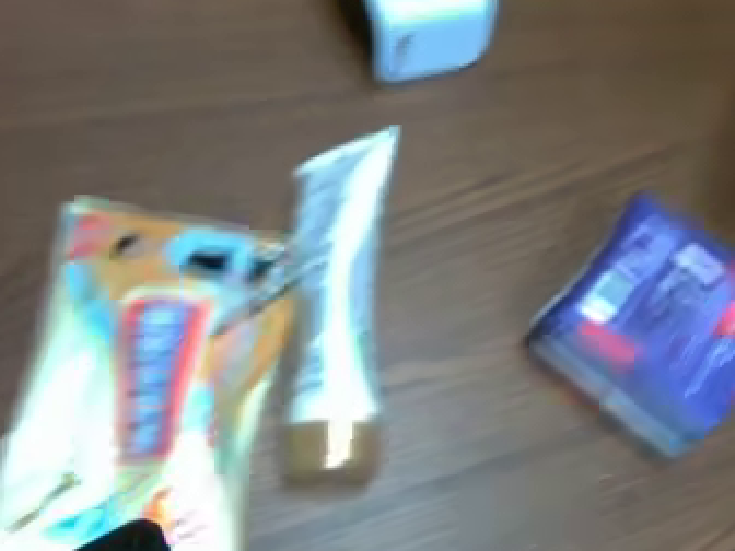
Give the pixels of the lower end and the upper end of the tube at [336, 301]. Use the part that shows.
[330, 482] and [343, 121]
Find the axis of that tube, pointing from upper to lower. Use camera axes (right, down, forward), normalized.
x=-0.02, y=0.87, z=-0.49
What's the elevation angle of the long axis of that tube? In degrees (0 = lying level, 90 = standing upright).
2 deg.
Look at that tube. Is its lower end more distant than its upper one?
Nope.
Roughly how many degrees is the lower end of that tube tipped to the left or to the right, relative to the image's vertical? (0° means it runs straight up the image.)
2 deg left.
